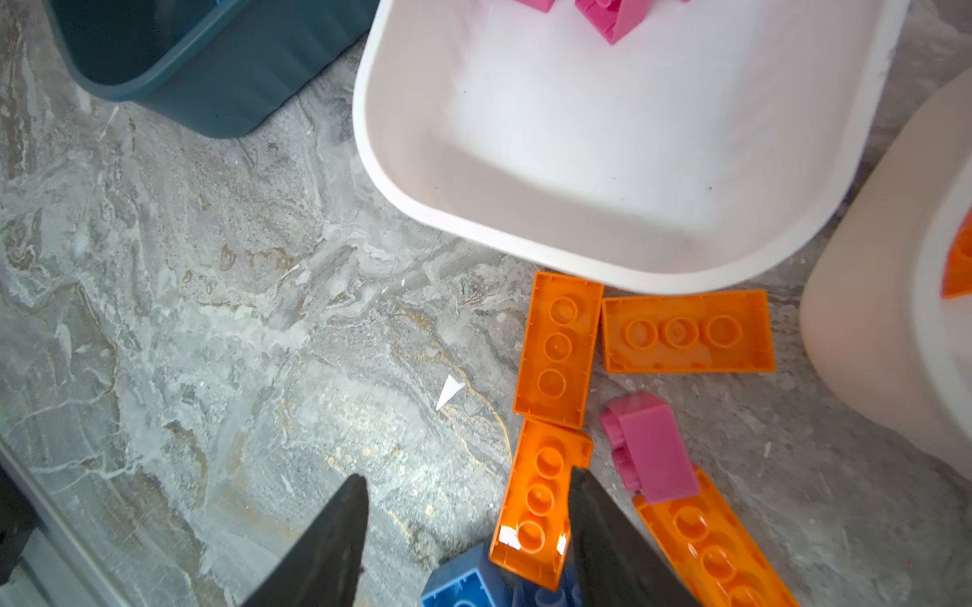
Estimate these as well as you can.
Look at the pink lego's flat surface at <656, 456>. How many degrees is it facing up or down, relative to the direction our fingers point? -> 32° up
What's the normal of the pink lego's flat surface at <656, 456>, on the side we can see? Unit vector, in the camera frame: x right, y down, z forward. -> x=-0.17, y=-0.07, z=-0.98
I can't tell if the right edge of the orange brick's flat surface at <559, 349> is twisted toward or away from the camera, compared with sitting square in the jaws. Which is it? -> toward
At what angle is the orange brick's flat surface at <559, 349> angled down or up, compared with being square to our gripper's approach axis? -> 33° up
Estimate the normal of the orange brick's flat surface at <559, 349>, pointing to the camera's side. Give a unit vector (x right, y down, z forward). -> x=-0.16, y=-0.08, z=-0.98
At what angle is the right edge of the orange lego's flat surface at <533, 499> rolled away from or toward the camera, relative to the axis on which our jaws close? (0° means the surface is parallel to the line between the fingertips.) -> 17° toward
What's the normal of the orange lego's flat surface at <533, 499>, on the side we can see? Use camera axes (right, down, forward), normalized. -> x=-0.21, y=-0.11, z=-0.97
